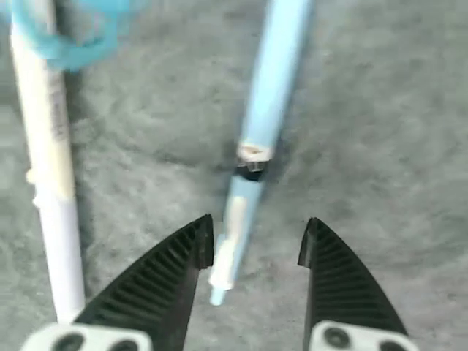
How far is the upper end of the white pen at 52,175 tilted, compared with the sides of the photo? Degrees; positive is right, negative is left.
-8
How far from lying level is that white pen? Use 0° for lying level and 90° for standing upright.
1 degree
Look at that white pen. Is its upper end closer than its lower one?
yes
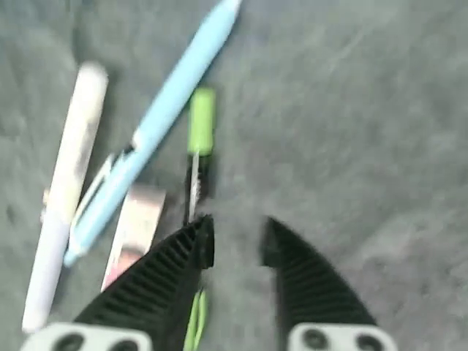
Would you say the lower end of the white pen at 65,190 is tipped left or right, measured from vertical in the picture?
left
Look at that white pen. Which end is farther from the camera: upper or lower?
lower
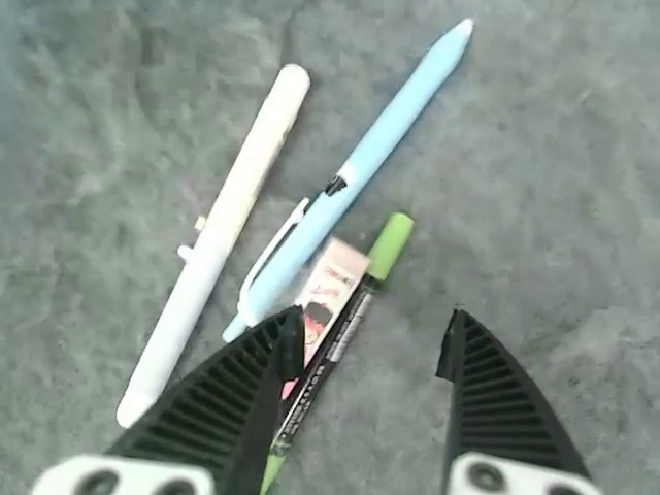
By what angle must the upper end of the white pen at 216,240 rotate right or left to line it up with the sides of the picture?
turn it 26 degrees left
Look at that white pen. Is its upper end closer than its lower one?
yes
